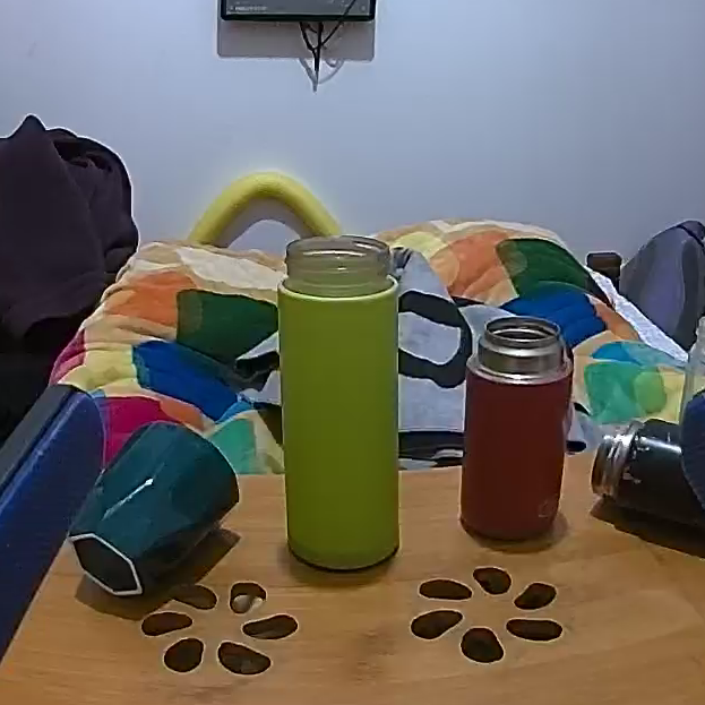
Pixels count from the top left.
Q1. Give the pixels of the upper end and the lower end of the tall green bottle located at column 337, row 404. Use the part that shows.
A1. column 336, row 237 and column 341, row 569

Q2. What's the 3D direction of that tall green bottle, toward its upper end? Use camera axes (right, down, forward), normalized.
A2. x=0.00, y=-0.94, z=-0.34

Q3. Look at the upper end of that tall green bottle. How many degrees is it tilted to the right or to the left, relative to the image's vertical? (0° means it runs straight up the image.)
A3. 1° to the left

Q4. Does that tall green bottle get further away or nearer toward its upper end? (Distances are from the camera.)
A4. nearer

